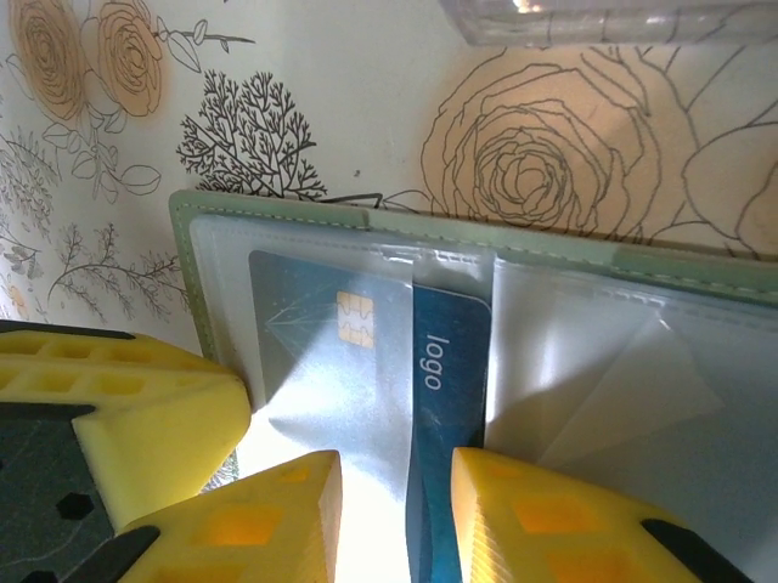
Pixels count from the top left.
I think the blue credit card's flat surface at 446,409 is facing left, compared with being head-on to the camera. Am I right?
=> Yes.
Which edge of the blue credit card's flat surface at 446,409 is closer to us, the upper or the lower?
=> Upper.
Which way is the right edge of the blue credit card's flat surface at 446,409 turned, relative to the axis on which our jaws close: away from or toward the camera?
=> Toward.
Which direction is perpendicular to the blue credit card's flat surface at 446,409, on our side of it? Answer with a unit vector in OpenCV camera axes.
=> (-0.52, 0.30, -0.80)
